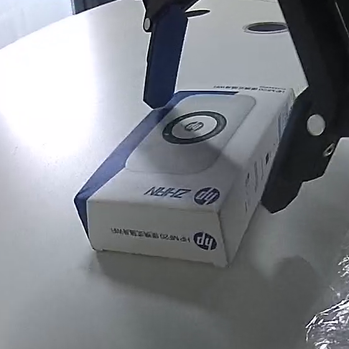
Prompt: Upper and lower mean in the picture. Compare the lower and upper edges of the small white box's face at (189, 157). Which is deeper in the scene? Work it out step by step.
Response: Normal (right, down, forward): x=-0.20, y=-0.79, z=-0.58
Result: upper

